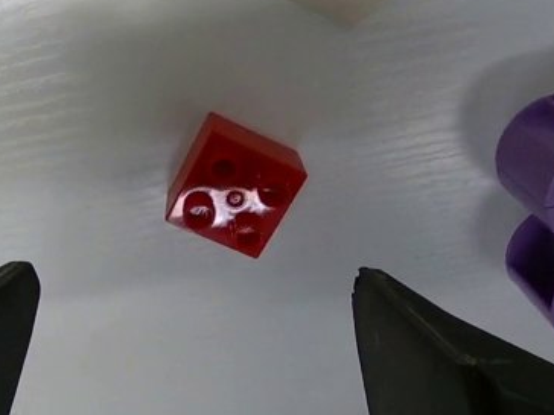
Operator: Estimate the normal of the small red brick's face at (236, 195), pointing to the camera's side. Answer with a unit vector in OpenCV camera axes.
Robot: [0.16, 0.38, -0.91]
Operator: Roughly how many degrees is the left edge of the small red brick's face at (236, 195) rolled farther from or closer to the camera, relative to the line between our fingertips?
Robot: 4° closer
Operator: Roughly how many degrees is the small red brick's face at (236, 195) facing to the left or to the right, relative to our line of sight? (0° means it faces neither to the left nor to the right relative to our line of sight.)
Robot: 6° right
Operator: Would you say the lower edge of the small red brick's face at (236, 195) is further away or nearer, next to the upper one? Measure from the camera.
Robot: further away
